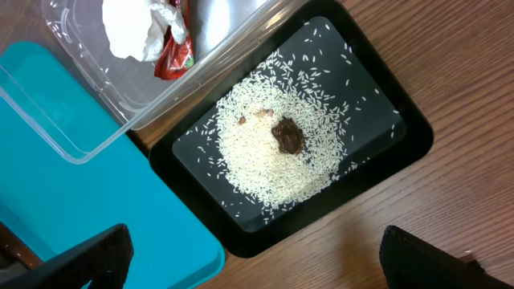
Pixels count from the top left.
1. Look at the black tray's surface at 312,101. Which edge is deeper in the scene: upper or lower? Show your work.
Normal (right, down, forward): (-0.17, 0.31, -0.93)
Result: Lower
